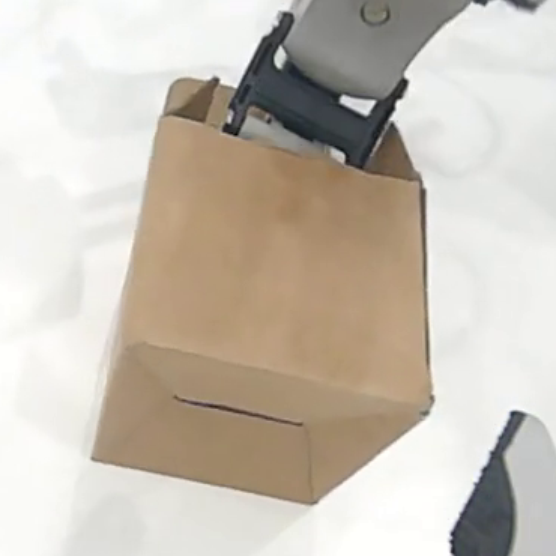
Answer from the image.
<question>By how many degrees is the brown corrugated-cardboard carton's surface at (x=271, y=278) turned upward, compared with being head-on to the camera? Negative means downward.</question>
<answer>37</answer>
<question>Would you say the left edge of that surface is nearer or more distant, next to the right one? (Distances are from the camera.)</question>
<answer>Nearer.</answer>
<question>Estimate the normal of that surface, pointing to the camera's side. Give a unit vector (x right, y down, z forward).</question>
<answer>[0.31, -0.57, -0.76]</answer>
